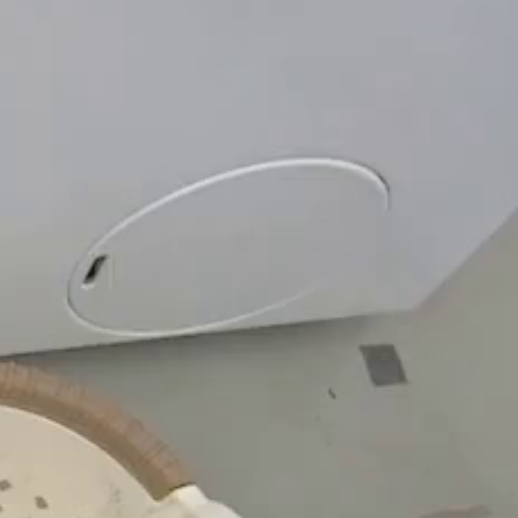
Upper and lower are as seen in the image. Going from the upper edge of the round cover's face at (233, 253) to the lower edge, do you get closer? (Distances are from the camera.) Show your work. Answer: Normal (right, down, forward): [0.27, 0.84, -0.46]
Result: No.
